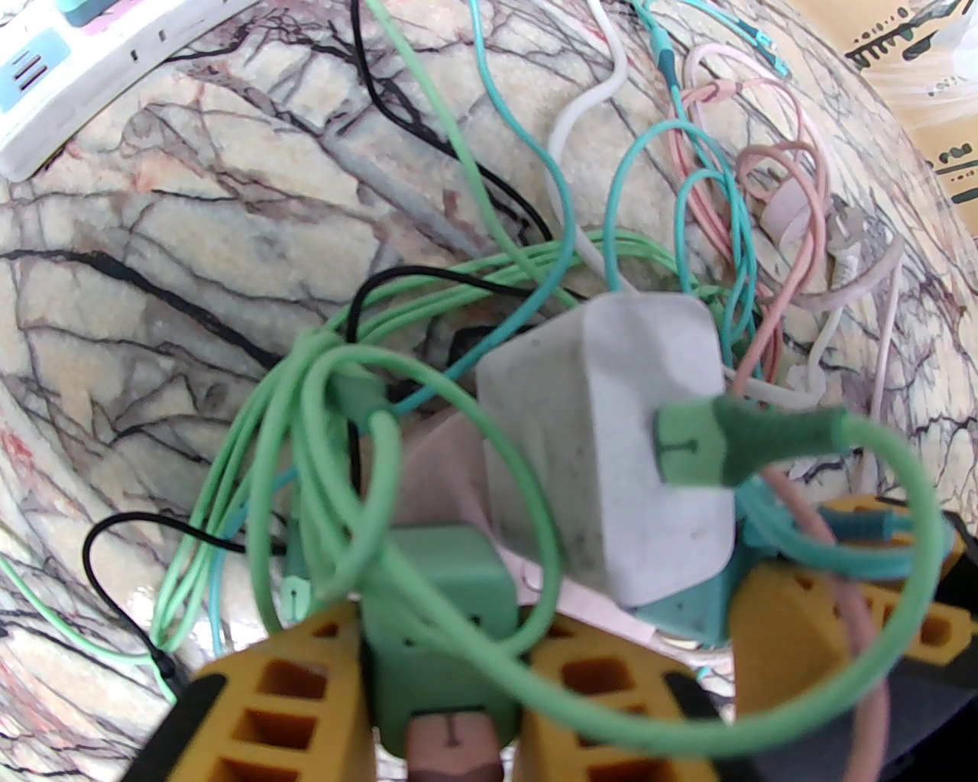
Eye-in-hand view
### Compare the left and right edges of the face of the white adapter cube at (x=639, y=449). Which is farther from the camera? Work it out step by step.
Normal (right, down, forward): [0.28, -0.08, -0.96]
Result: the right edge

